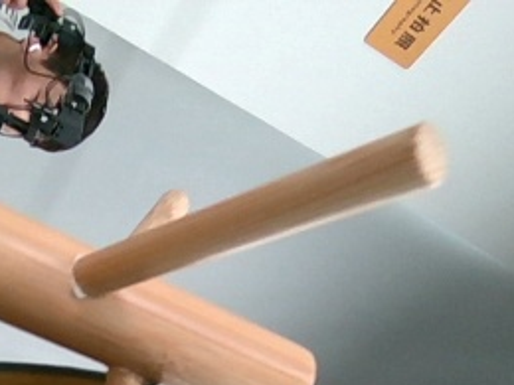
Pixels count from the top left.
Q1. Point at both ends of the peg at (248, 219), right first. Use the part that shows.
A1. (444, 147) and (75, 283)

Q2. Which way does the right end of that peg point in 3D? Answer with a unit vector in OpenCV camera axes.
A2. [0.78, -0.28, -0.56]

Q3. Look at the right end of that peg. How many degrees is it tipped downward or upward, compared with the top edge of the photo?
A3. Up by 20 deg.

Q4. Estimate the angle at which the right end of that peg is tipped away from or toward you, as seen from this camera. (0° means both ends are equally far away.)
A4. Toward by 37 deg.

